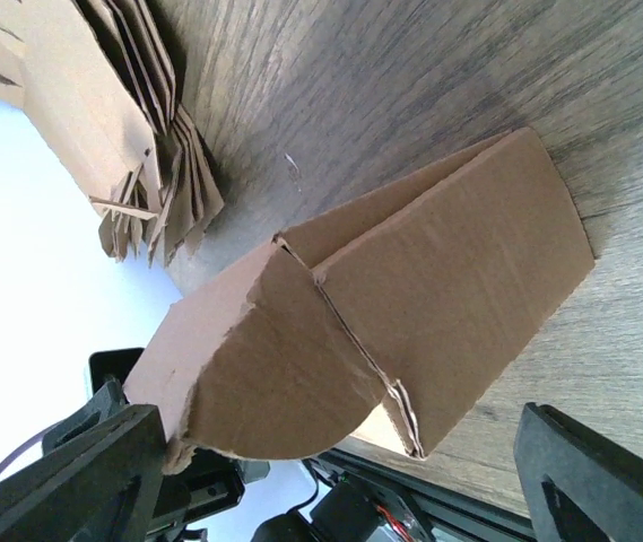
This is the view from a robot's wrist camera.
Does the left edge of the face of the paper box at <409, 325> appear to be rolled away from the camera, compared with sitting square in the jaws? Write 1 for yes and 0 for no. 0
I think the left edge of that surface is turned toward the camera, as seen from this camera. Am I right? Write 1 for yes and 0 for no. 1
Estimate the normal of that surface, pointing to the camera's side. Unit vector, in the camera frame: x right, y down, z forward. x=0.46, y=-0.10, z=-0.88
